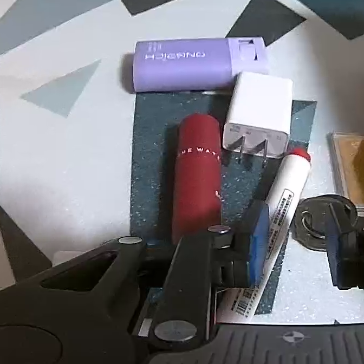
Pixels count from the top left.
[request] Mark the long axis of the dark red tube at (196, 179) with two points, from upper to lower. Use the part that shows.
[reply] (203, 113) and (192, 245)
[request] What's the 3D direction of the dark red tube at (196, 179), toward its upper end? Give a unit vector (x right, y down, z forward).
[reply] [0.10, -0.83, 0.54]
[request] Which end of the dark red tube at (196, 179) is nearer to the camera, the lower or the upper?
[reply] the lower end
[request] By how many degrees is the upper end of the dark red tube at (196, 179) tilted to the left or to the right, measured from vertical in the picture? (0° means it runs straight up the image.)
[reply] to the right by 5 deg
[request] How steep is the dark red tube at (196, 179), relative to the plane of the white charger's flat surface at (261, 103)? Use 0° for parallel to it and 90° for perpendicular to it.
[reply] 1 deg
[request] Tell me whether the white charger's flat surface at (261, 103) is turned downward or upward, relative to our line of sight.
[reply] upward
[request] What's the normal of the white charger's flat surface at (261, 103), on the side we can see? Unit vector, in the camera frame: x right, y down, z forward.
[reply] [-0.03, -0.57, -0.82]
